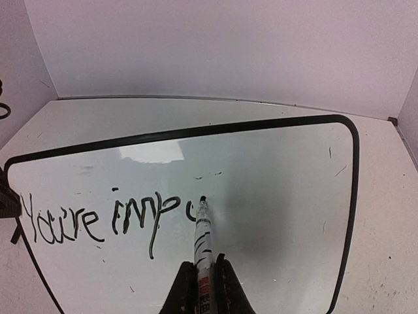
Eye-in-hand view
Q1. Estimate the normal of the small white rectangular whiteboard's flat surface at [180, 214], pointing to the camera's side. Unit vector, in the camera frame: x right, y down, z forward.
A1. (0.01, 0.17, -0.98)

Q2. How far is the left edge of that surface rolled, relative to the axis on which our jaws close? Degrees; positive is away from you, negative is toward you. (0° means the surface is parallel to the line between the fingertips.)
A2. 1

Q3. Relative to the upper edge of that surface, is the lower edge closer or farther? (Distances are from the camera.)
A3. Farther

